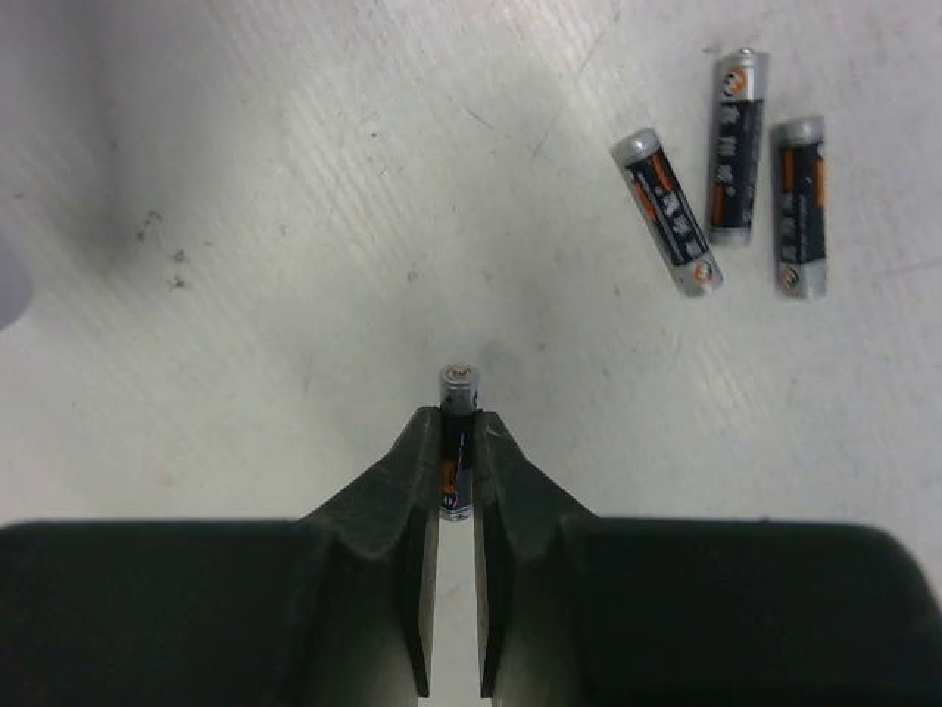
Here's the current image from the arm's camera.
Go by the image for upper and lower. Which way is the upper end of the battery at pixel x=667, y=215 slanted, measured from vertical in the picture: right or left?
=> left
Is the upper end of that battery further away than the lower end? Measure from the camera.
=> no
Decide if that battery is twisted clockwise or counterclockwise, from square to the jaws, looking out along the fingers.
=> counterclockwise
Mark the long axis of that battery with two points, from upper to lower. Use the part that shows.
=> x=630, y=135 and x=703, y=294
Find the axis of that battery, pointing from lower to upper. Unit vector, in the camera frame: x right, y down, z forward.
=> [-0.51, -0.80, -0.32]
